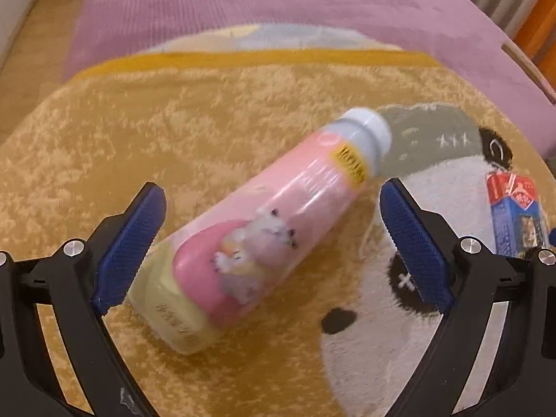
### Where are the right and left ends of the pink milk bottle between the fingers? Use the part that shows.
384,119 and 146,322

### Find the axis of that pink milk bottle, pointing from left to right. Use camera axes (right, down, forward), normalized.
x=0.68, y=-0.59, z=0.44

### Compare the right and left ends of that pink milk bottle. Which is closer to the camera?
left

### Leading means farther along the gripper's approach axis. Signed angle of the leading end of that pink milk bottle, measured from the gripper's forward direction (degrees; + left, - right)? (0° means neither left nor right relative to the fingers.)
-45

